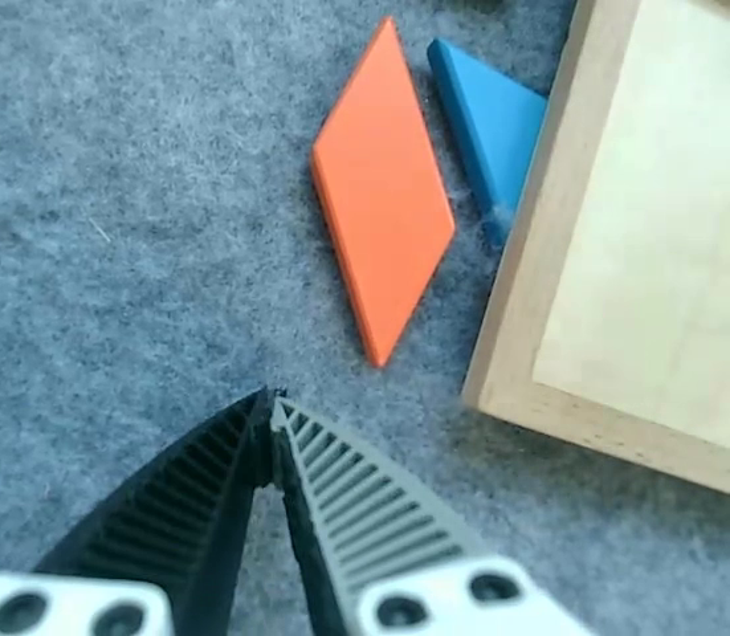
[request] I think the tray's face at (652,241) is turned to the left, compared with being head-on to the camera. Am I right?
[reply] no
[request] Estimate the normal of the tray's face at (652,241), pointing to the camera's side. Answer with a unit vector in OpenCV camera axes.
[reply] (0.12, -0.07, -0.99)
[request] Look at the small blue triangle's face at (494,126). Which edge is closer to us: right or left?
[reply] the left edge
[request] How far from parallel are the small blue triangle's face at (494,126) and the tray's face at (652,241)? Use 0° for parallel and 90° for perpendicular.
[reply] 9 deg
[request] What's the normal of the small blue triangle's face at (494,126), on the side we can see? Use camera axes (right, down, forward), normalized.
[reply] (0.27, -0.02, -0.96)
